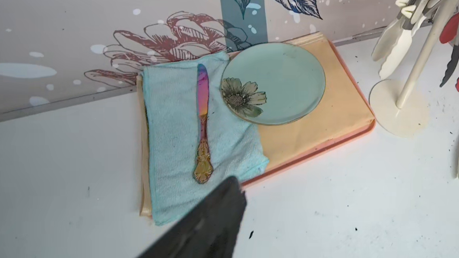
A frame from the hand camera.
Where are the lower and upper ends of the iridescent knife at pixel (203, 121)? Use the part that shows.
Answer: (203, 183) and (202, 63)
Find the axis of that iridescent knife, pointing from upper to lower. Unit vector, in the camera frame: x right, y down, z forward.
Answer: [0.12, 0.83, -0.55]
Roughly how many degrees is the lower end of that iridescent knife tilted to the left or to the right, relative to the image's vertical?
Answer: to the right by 1°
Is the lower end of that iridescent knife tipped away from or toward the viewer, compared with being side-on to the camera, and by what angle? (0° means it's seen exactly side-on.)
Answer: toward the viewer by 36°
